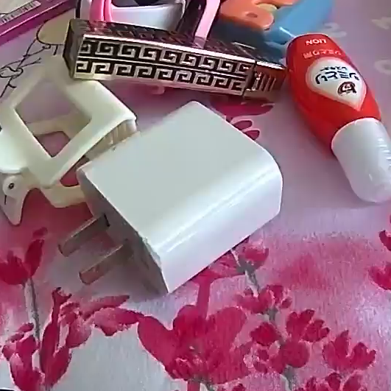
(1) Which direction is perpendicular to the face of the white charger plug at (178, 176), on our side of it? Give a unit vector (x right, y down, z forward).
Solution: x=-0.06, y=-0.62, z=-0.78
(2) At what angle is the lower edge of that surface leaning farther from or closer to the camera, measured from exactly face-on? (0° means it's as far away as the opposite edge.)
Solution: Closer by 41°
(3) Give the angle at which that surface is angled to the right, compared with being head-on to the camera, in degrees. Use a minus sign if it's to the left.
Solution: -7
